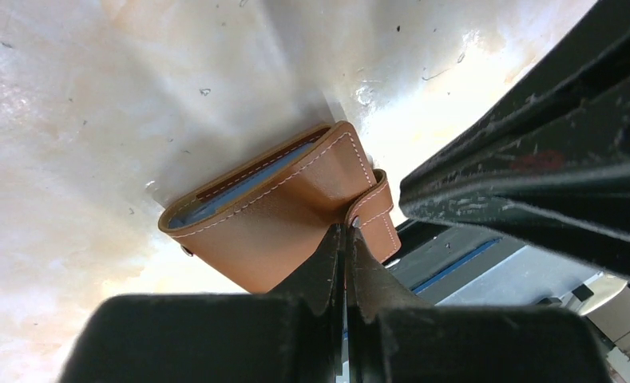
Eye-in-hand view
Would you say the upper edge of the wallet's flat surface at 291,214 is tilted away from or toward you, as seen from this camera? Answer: toward me
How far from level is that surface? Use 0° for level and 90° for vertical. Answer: 5°
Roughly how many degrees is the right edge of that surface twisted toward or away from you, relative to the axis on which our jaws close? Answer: 28° away from me
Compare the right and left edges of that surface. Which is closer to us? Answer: the left edge
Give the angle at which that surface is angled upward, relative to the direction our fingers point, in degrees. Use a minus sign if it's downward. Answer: 9
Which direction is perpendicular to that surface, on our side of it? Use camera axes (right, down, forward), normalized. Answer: (0.41, 0.58, -0.71)
